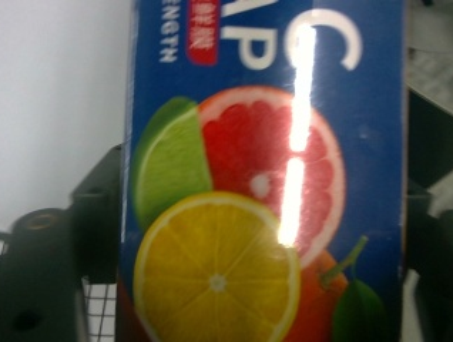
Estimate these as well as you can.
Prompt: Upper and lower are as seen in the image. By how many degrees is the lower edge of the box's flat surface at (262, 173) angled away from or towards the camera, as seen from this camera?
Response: Away by 4 degrees.

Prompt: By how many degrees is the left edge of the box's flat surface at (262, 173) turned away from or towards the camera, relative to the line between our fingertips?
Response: 0 degrees.

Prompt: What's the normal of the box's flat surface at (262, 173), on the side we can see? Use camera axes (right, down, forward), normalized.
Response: [0.04, 0.06, -1.00]

